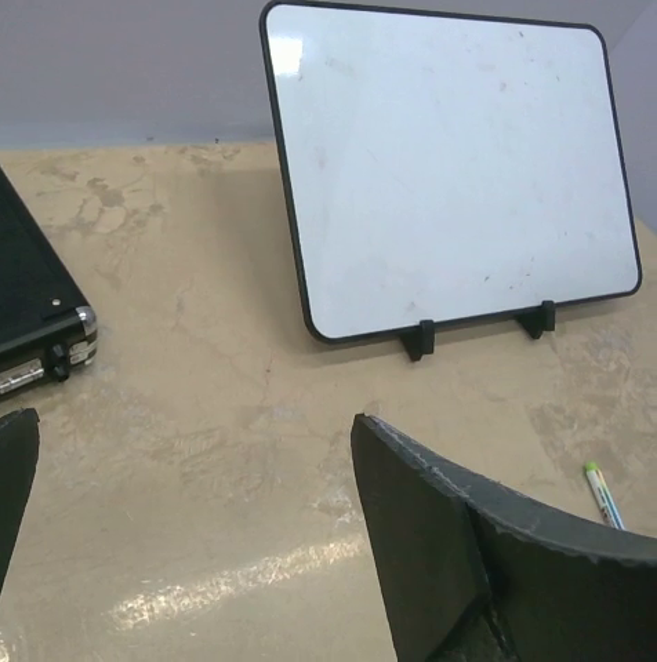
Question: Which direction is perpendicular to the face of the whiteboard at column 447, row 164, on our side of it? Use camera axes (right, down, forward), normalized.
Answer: [0.50, -0.06, -0.86]

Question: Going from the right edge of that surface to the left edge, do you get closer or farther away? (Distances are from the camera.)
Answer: closer

